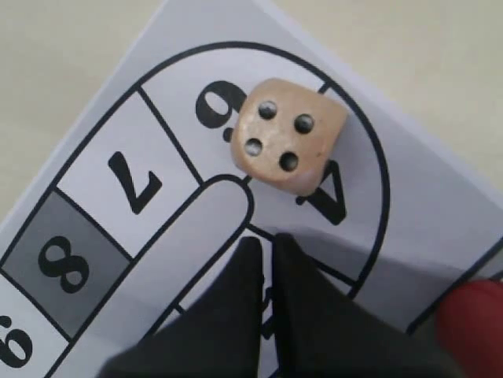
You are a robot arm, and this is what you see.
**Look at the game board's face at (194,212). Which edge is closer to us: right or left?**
right

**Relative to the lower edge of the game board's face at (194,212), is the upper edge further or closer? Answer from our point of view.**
closer

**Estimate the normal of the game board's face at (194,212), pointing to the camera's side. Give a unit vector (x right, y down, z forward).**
[-0.22, 0.08, -0.97]

